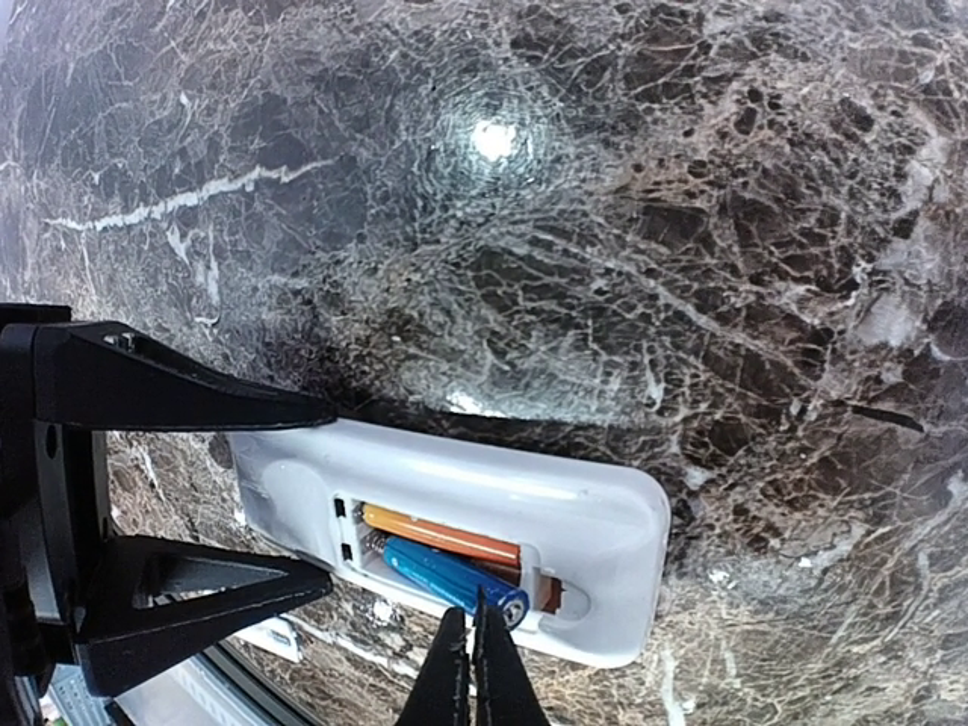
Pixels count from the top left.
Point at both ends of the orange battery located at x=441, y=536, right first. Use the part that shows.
x=521, y=557 and x=361, y=512
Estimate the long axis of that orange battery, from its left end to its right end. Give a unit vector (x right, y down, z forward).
[0.88, 0.08, -0.46]
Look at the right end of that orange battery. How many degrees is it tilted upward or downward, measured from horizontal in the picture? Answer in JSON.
{"direction": "down", "degrees": 16}
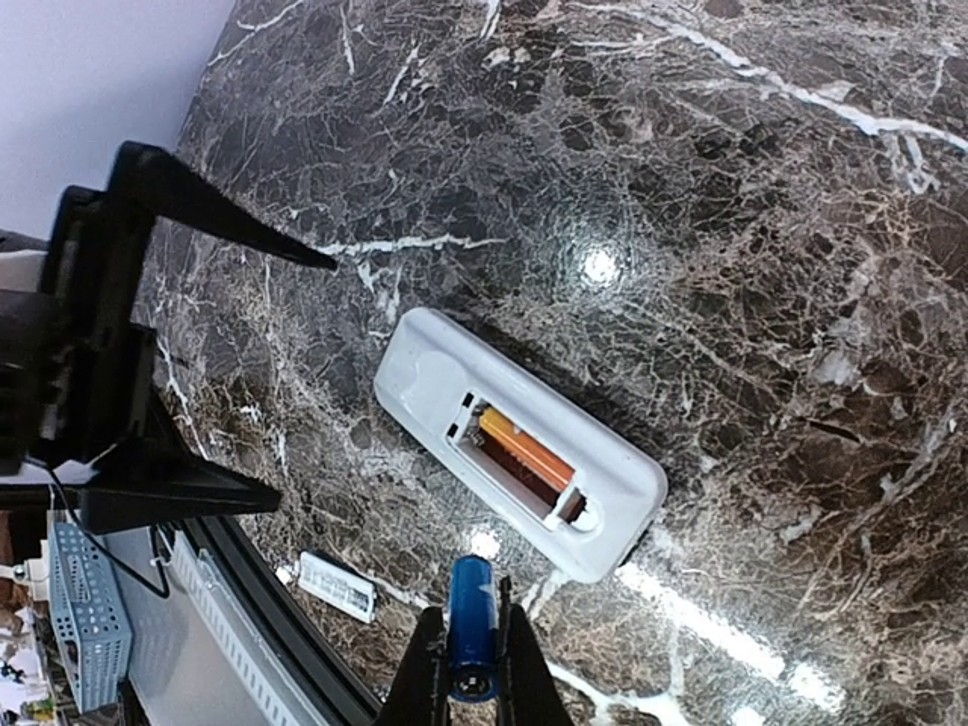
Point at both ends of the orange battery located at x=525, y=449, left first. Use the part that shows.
x=482, y=414 and x=569, y=483
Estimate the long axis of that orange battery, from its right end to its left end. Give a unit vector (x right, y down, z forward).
[-0.67, -0.49, 0.55]
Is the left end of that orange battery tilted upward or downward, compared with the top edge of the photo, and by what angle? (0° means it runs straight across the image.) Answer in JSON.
{"direction": "up", "degrees": 39}
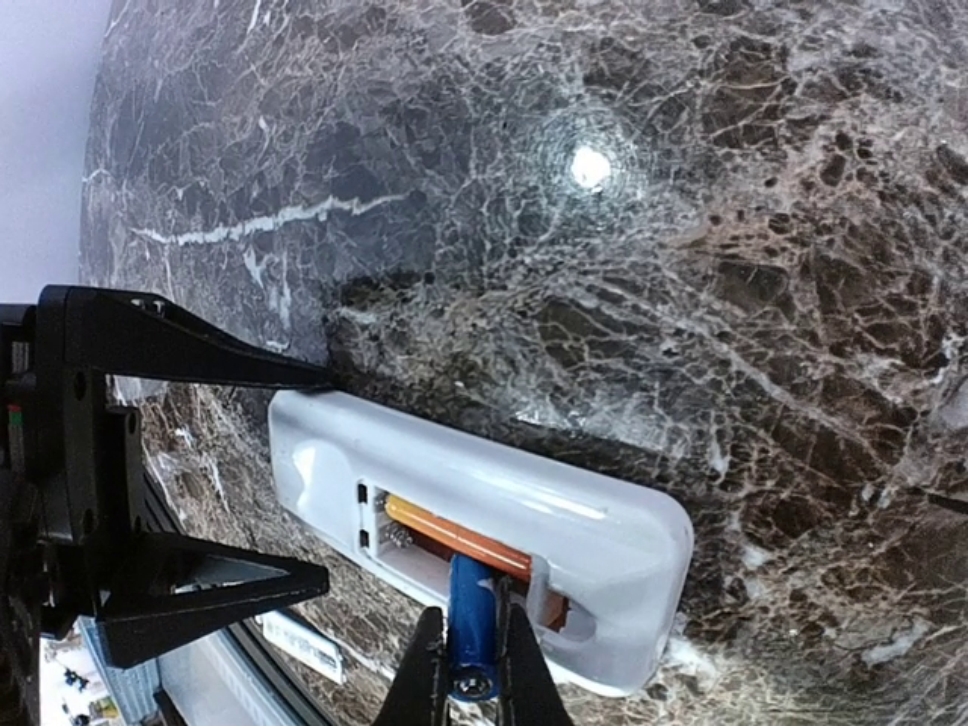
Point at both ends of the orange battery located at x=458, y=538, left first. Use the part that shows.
x=385, y=502 and x=533, y=571
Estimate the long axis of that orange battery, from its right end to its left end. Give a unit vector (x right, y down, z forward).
[-0.80, -0.18, 0.57]
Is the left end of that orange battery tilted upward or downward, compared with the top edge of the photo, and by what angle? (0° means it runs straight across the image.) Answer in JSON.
{"direction": "up", "degrees": 25}
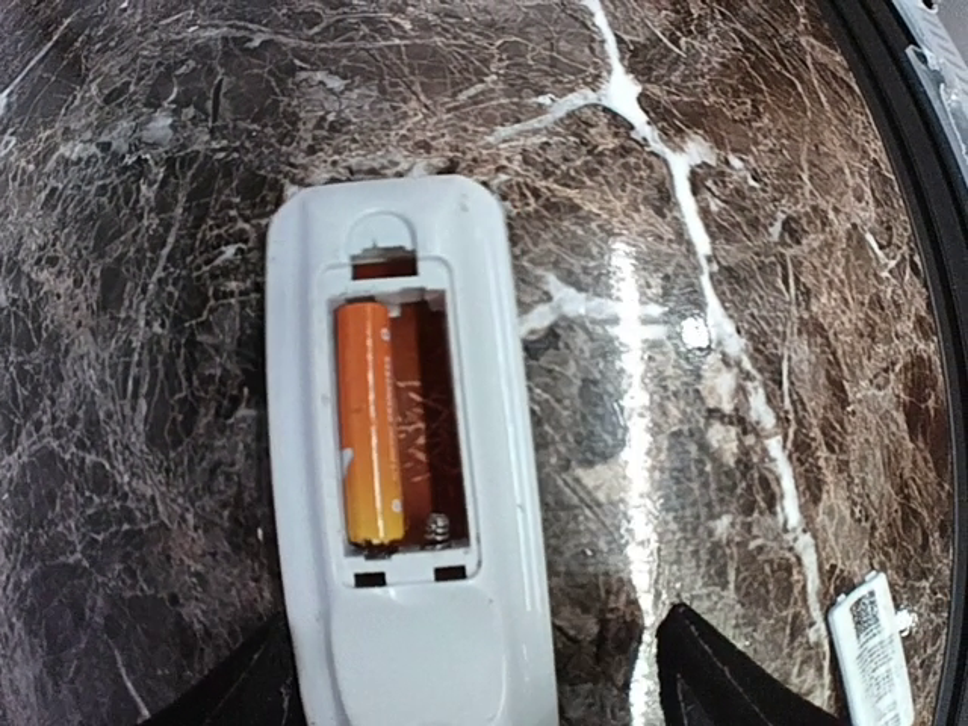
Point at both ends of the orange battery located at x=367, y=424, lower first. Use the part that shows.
x=376, y=545 and x=362, y=302
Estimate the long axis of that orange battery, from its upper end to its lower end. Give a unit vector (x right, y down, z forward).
[0.09, 0.97, -0.22]
